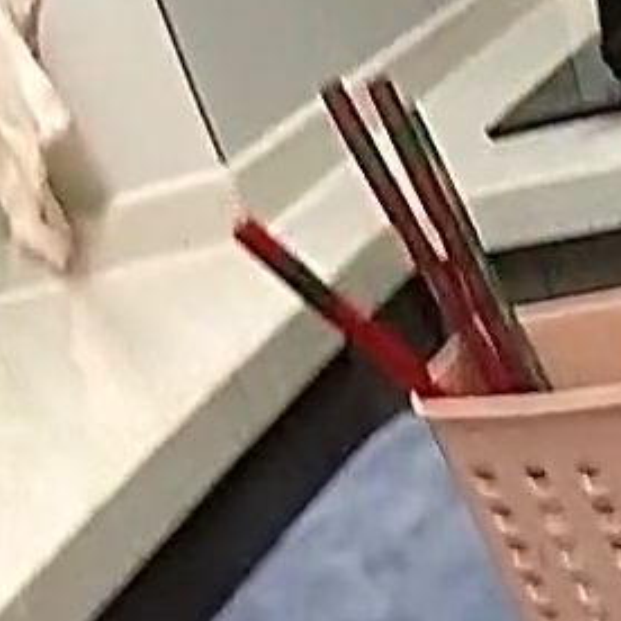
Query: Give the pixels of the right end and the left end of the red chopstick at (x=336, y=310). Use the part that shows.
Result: (x=440, y=398) and (x=235, y=221)
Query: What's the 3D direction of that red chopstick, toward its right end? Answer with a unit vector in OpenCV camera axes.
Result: (0.73, 0.61, 0.29)
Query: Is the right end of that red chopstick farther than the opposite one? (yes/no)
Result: yes
